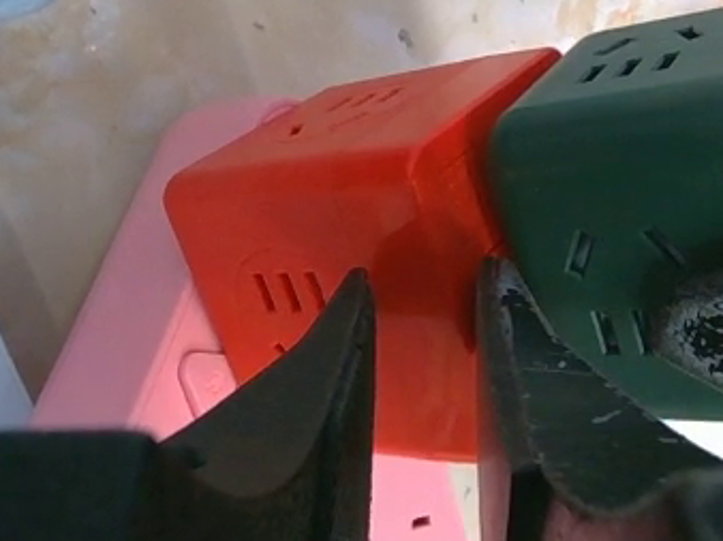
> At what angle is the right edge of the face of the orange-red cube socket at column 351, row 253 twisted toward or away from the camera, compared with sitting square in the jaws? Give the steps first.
Normal (right, down, forward): [-0.54, 0.39, -0.74]
Line between the fingertips: [1.00, 0.01, -0.07]
Result: 29 degrees toward the camera.
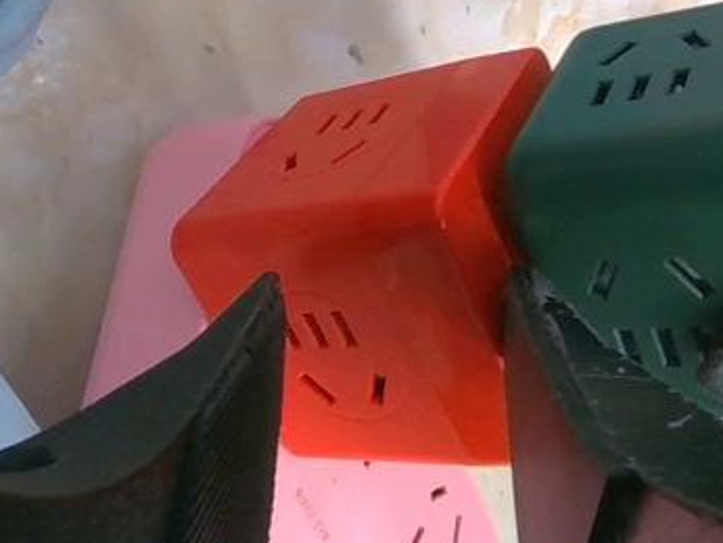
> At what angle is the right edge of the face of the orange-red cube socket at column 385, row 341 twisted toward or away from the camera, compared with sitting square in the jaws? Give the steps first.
Normal (right, down, forward): [-0.45, 0.48, -0.76]
Line between the fingertips: [1.00, 0.01, -0.04]
Result: 25 degrees toward the camera.
